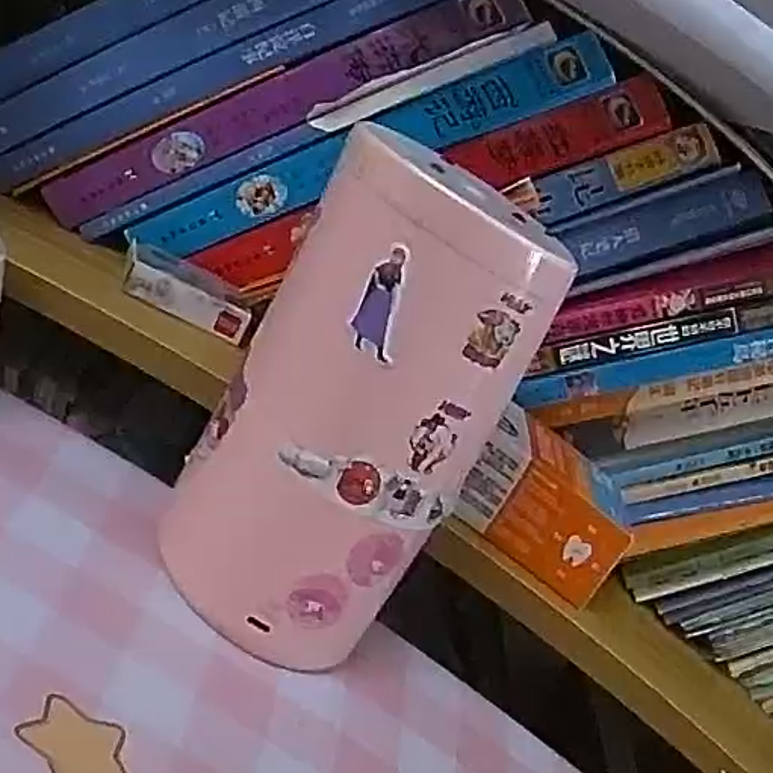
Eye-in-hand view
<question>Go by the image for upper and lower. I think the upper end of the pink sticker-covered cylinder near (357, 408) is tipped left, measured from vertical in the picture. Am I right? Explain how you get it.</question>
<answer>Ends: upper (472, 175); lower (221, 633)
Result: No.</answer>
